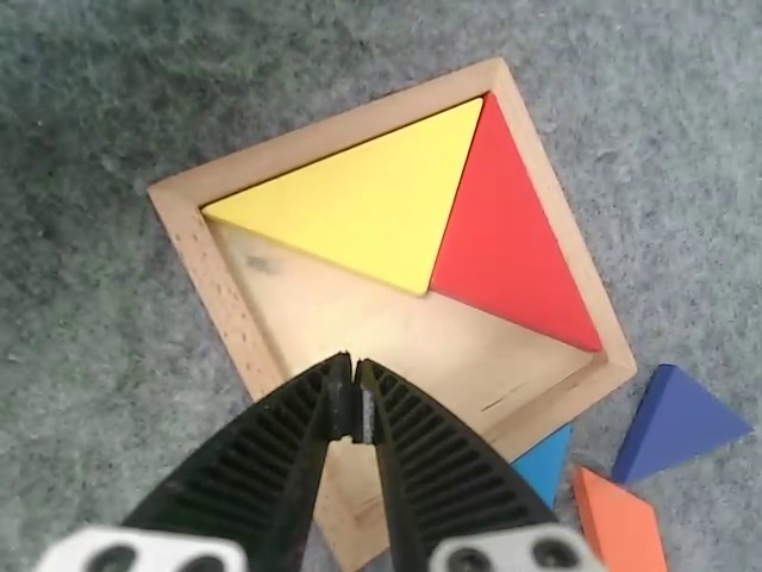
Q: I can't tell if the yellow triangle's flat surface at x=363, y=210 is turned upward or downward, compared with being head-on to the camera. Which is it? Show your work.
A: Normal (right, down, forward): (0.29, -0.08, -0.95)
Result: up
